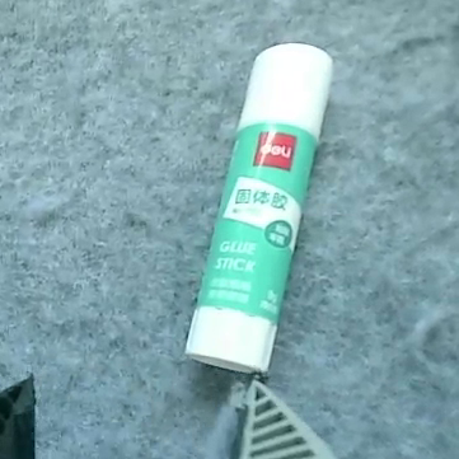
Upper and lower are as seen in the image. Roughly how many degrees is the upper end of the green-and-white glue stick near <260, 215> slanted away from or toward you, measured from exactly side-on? 22 degrees away from me
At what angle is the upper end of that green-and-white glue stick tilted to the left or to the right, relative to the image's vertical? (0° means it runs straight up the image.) 13 degrees to the right
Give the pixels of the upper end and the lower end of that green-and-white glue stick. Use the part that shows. <300, 43> and <224, 368>
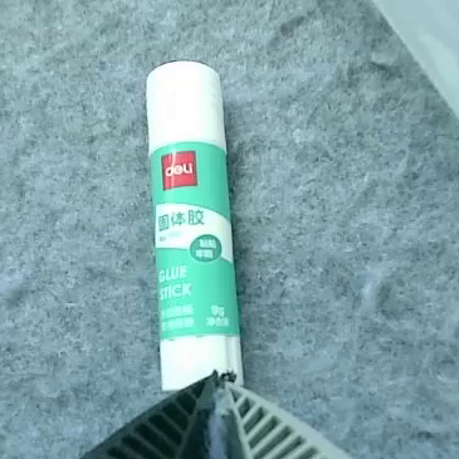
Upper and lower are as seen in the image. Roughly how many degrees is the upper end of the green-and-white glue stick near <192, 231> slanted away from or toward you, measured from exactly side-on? 19 degrees away from me
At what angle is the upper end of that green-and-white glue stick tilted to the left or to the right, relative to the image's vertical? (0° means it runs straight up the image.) 4 degrees to the left
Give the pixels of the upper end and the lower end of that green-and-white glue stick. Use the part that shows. <180, 62> and <203, 387>
